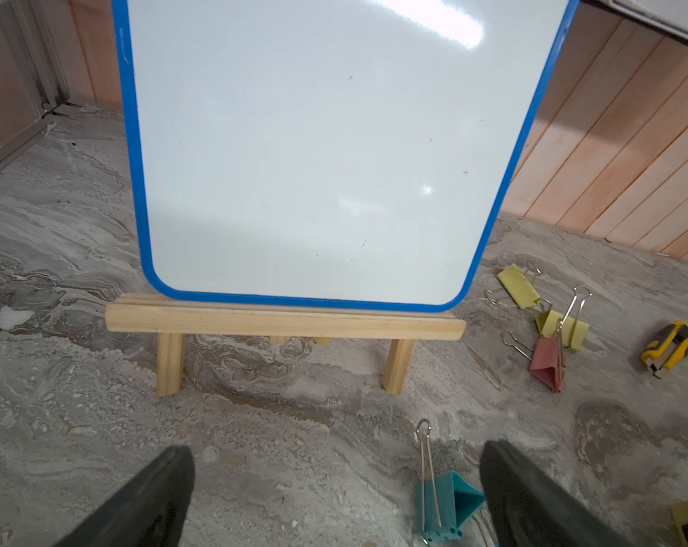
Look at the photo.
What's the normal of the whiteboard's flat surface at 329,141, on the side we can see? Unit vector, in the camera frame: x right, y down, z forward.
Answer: [0.19, 0.44, -0.88]
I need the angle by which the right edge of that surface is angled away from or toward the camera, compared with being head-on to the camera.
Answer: Away from the camera by 9 degrees.
